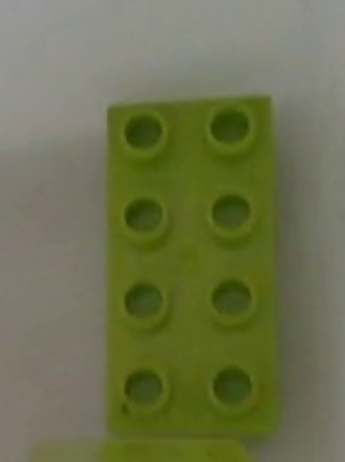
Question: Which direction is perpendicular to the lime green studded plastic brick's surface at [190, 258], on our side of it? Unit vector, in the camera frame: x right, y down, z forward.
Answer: x=-0.06, y=-0.31, z=-0.95

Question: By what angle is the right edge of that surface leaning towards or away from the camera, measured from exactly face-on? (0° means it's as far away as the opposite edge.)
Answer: 3° towards

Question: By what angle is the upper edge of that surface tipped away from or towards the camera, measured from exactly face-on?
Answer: 17° away

